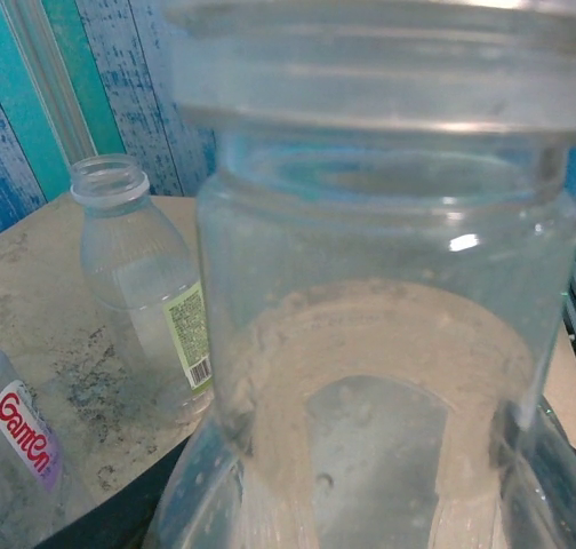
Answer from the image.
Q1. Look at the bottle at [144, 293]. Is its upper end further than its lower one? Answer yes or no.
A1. no

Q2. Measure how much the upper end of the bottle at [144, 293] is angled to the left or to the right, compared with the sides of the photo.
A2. left by 19 degrees

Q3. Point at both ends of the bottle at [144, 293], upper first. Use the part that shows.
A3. [97, 156] and [189, 421]

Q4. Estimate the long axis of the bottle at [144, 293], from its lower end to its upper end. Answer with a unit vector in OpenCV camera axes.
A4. x=-0.12, y=-0.86, z=-0.50

